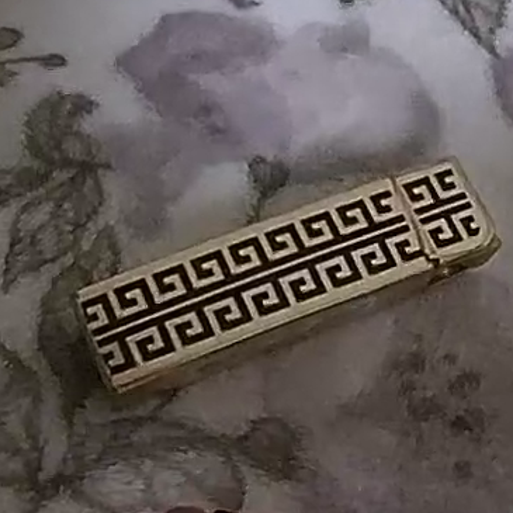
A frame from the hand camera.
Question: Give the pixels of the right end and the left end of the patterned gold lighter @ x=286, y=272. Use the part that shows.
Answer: x=484, y=198 and x=89, y=351

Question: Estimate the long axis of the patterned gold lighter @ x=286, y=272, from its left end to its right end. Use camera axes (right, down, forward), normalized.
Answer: [0.90, -0.35, 0.26]

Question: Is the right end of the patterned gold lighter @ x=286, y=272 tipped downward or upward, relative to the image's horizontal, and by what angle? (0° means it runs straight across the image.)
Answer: up by 21°

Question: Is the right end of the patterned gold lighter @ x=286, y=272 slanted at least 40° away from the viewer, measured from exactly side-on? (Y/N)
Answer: N

